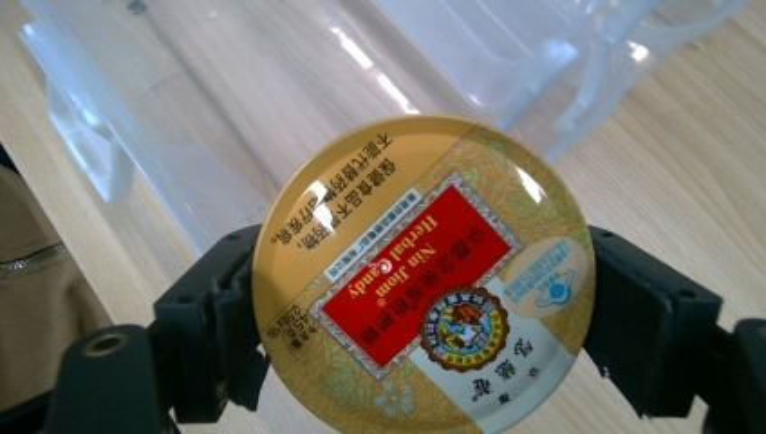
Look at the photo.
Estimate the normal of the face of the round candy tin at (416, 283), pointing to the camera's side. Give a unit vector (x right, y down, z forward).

[0.00, 0.04, -1.00]

